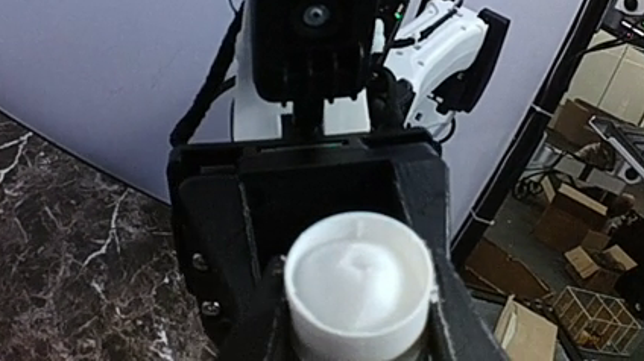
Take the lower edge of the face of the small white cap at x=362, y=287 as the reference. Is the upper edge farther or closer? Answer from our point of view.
farther

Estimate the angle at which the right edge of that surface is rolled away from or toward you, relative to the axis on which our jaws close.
away from me by 1 deg

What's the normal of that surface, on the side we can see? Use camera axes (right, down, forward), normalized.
(-0.05, -0.35, -0.94)

